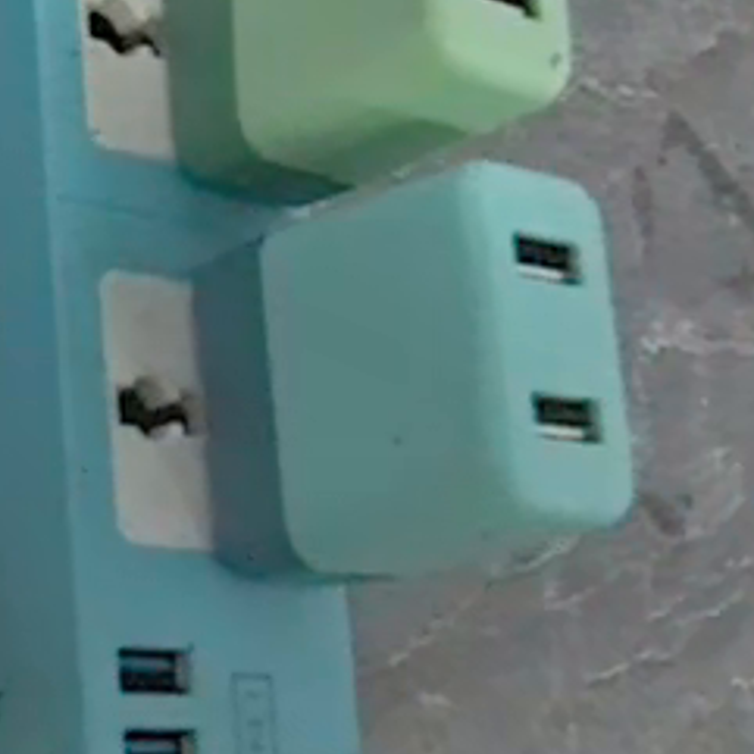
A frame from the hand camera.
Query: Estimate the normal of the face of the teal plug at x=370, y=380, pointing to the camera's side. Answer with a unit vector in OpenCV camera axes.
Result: (-0.64, -0.10, -0.76)
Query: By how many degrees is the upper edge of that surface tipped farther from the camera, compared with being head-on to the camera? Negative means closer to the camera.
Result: 7
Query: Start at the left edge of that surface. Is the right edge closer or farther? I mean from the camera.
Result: closer
